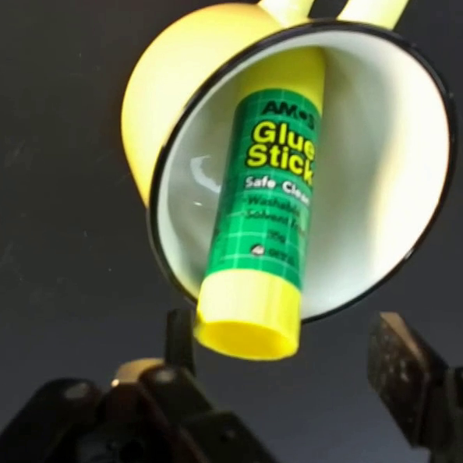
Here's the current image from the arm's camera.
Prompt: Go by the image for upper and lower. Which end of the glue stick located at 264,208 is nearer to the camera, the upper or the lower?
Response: the lower end

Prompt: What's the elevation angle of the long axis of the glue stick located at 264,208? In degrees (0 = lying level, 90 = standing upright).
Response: 48 degrees

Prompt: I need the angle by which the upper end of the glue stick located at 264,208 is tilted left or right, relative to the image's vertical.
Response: right by 7 degrees

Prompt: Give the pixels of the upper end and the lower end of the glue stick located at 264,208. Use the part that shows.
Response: 286,45 and 245,359

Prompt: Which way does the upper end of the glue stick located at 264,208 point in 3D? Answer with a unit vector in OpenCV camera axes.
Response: x=0.13, y=-0.87, z=0.48

